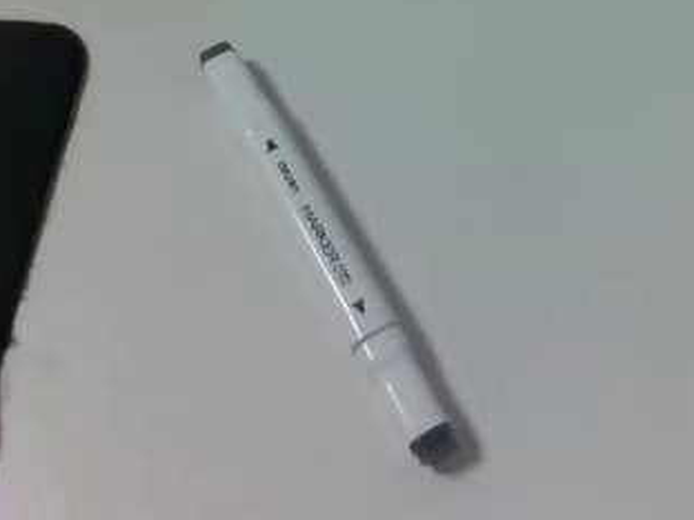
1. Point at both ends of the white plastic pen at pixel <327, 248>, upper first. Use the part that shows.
<215, 46> and <443, 461>
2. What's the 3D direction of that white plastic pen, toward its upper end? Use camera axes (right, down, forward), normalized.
(-0.46, -0.80, 0.39)
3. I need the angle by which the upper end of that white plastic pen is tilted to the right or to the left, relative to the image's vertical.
29 degrees left
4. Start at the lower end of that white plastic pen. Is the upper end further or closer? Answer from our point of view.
Further
